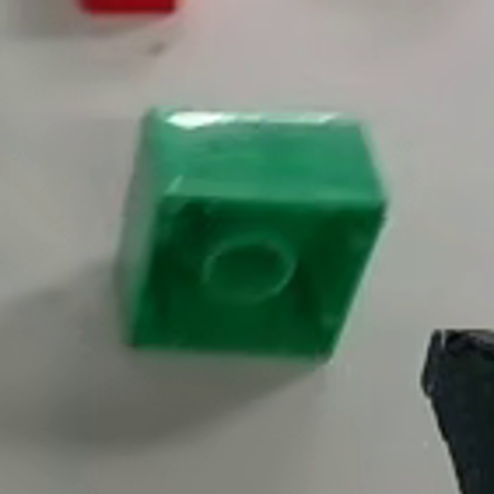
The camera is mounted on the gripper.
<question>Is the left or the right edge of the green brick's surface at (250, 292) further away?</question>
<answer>Right</answer>
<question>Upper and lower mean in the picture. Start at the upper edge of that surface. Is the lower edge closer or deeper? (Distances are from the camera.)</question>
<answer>Deeper</answer>
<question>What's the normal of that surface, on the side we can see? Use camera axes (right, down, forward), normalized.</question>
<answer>[0.11, 0.65, -0.75]</answer>
